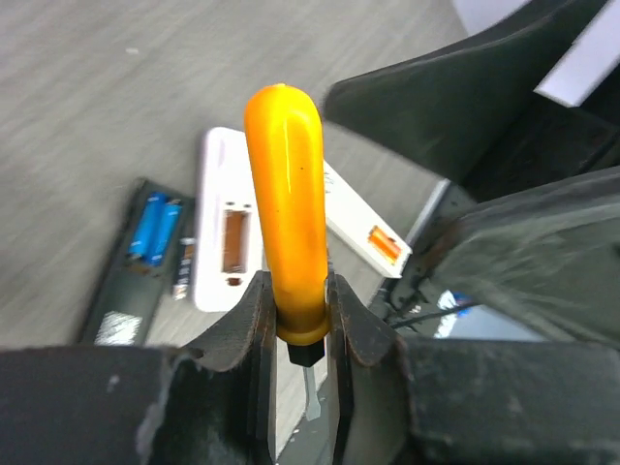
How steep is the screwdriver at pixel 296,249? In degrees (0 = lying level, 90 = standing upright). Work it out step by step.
Ends: upper 282,84; lower 311,419
Axis, lower to upper (right, down, forward): x=-0.05, y=-0.81, z=-0.58
Up: x=0.59, y=-0.02, z=-0.81
Result: 27°.
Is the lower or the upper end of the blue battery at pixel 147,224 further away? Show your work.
Ends: upper 159,192; lower 135,257
Axis, lower to upper (right, down, forward): x=0.24, y=-0.93, z=0.27
Result: Upper.
